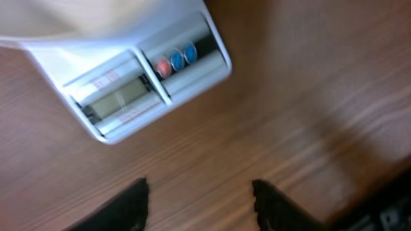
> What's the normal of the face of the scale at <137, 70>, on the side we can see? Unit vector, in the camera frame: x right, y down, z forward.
x=0.26, y=0.24, z=-0.94
